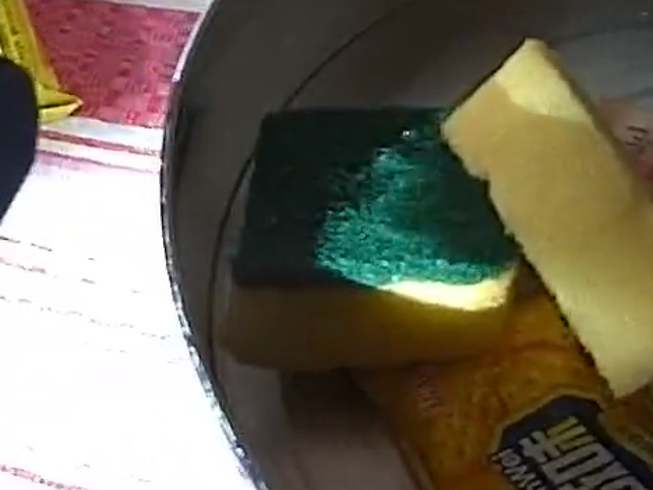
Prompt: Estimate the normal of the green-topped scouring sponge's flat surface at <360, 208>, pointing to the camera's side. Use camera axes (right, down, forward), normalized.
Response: (-0.05, -0.51, -0.86)

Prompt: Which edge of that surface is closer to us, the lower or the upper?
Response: The lower edge

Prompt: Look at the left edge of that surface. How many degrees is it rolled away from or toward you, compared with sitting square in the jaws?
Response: 1° away from me

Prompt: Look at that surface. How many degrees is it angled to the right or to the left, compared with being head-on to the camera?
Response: 2° to the left

